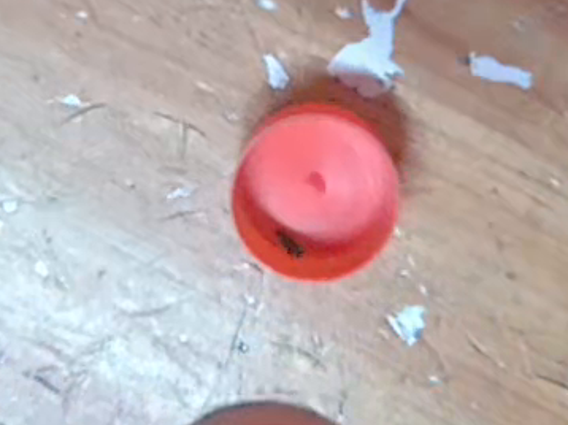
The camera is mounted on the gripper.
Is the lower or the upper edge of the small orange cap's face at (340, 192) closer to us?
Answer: The upper edge.
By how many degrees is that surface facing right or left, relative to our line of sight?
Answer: 0 degrees.
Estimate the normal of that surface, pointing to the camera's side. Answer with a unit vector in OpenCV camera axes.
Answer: x=-0.05, y=0.40, z=-0.92
